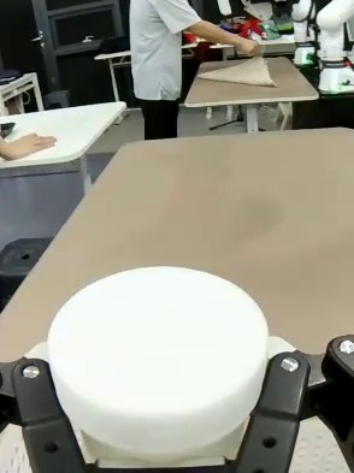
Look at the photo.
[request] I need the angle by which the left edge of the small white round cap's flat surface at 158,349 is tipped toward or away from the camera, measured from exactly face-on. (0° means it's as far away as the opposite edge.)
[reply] 6 degrees away from the camera
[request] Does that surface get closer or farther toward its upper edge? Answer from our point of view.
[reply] farther
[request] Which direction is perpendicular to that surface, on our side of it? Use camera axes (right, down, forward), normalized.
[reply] [-0.05, -0.85, -0.52]
